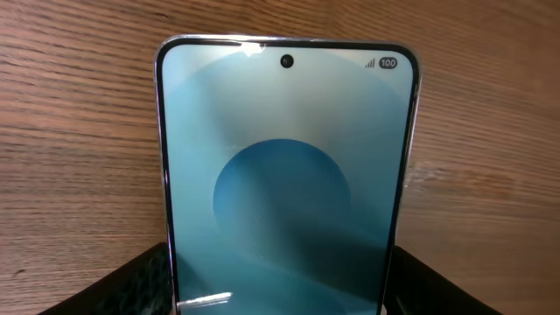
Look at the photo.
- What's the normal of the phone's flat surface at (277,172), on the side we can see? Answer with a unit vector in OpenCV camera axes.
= x=0.03, y=0.24, z=-0.97
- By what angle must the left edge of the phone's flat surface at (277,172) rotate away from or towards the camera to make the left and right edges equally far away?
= turn it 2 degrees away from the camera
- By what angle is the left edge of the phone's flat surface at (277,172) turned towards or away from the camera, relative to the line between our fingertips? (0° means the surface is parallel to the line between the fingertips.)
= 2 degrees towards
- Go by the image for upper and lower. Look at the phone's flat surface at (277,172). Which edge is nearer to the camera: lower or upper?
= upper
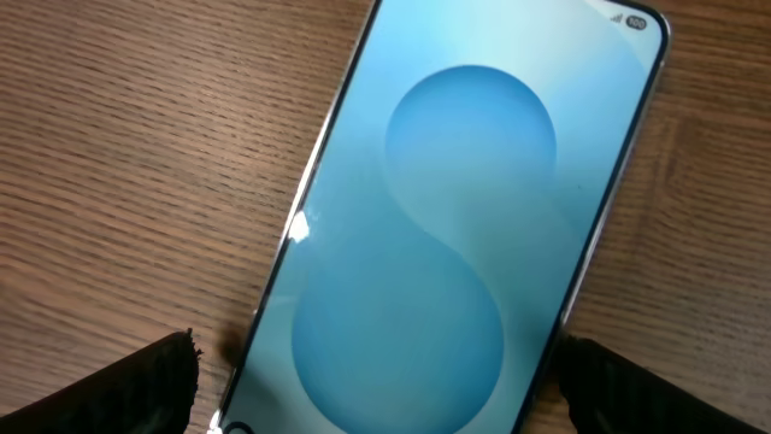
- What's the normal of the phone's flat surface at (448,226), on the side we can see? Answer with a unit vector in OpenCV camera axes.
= x=-0.08, y=-0.03, z=-1.00
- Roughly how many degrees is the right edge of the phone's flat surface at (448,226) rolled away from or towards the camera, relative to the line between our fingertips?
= 4 degrees towards
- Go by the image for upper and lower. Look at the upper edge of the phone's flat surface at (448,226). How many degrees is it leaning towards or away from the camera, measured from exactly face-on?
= 0 degrees
